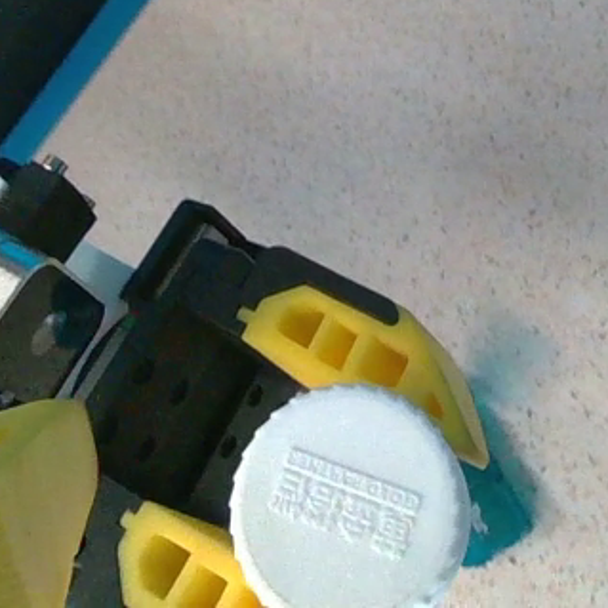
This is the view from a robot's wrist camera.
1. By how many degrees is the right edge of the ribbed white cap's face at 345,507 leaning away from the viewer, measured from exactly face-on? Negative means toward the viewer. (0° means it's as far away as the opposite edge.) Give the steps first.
Normal (right, down, forward): [-0.15, -0.23, -0.96]
Result: -6
